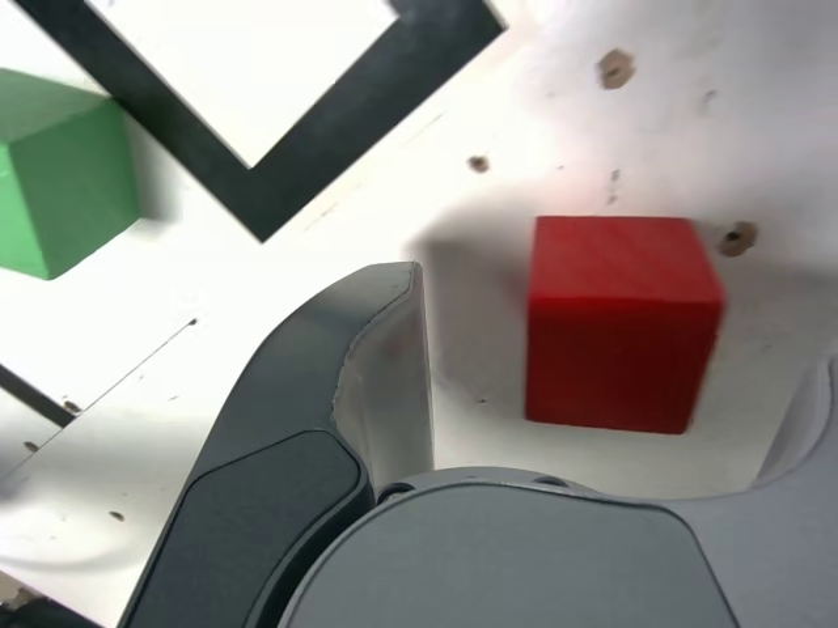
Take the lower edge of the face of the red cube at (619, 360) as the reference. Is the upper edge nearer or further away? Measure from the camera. nearer
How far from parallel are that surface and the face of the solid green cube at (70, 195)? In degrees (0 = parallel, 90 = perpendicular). 88 degrees
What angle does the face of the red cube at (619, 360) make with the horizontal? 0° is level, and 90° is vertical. 3 degrees
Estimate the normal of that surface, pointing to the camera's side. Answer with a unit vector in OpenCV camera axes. x=-0.24, y=0.55, z=-0.80
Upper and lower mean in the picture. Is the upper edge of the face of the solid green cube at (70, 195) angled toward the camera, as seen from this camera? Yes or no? yes
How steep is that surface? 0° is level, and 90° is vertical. 90 degrees
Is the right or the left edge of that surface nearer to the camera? left
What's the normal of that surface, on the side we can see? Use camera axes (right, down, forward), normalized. x=0.96, y=0.26, z=-0.06
